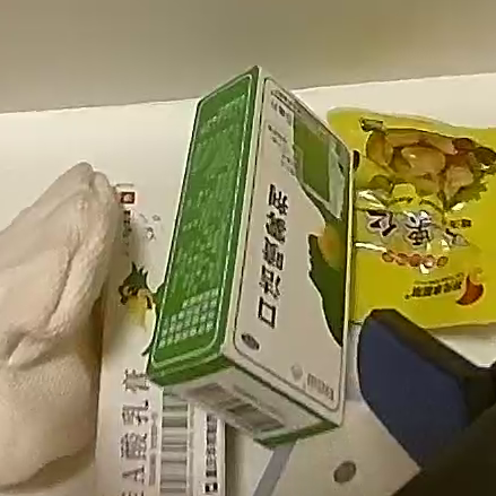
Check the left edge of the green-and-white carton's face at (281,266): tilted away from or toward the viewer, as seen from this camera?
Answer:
toward the viewer
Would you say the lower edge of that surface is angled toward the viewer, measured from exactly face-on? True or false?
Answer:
true
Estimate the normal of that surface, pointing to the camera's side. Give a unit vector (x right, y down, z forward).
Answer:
(0.75, -0.33, -0.58)
